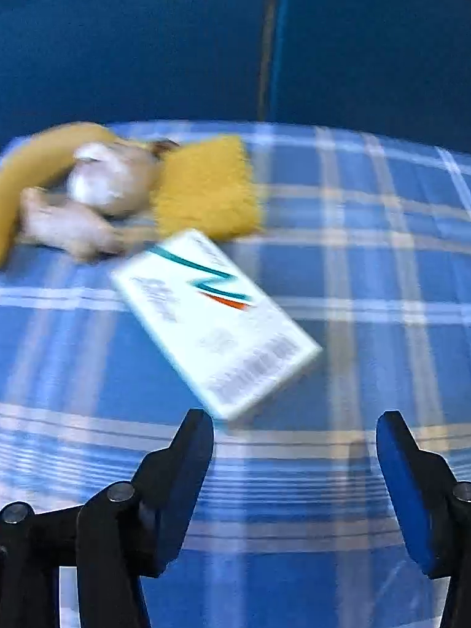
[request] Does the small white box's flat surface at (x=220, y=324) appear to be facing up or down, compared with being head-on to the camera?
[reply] Up
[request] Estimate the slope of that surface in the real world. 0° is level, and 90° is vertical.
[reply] 1°
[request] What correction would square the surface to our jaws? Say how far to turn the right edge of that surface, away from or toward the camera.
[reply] Turn it 5° toward the camera
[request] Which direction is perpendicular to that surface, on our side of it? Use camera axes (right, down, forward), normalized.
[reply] x=-0.04, y=-0.55, z=-0.84
